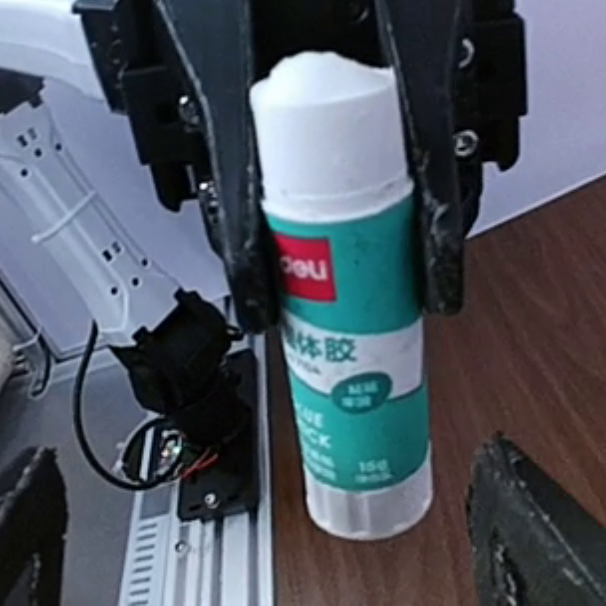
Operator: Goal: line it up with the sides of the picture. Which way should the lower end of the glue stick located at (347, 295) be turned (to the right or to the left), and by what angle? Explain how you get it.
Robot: Ends: lower (376, 539); upper (312, 52)
Result: Turn it left by 8°
